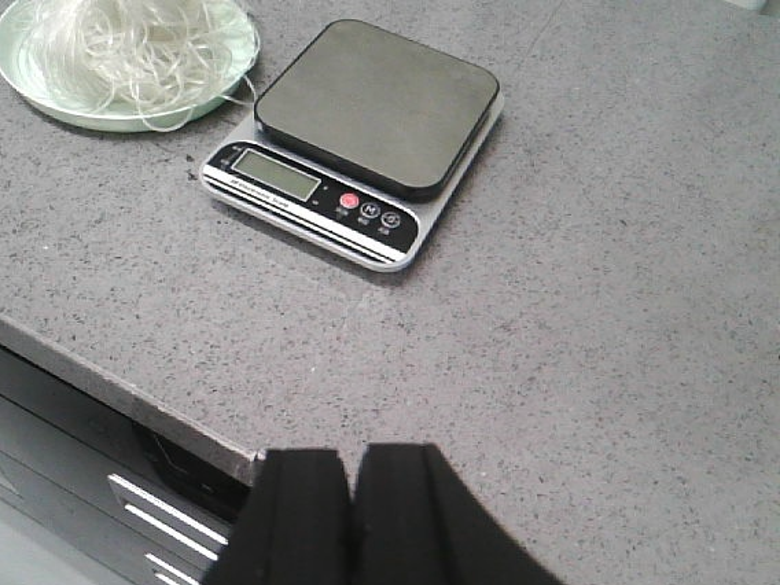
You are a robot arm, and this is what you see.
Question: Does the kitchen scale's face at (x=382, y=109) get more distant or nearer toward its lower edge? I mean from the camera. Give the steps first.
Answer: Normal (right, down, forward): (0.17, -0.58, -0.80)
Result: nearer

